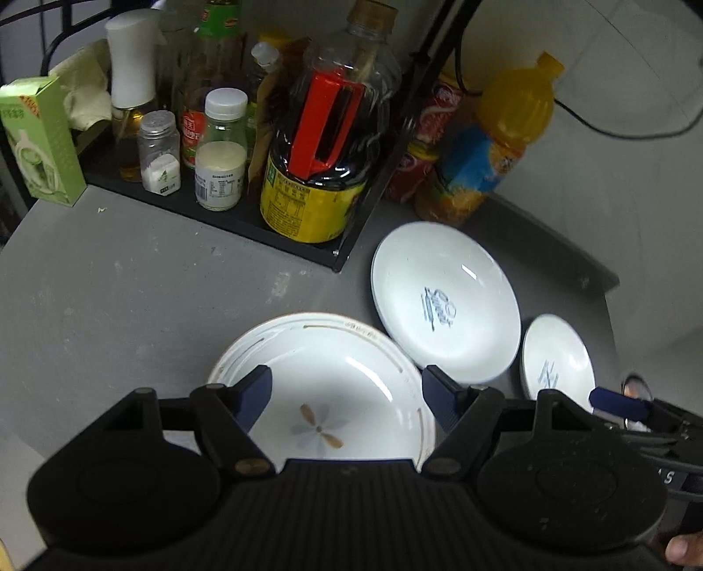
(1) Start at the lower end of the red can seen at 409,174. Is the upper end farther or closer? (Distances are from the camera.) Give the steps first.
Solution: Ends: upper 426,147; lower 393,202
Axis, lower to upper (right, down, forward): [0.31, -0.50, -0.81]
Result: Closer
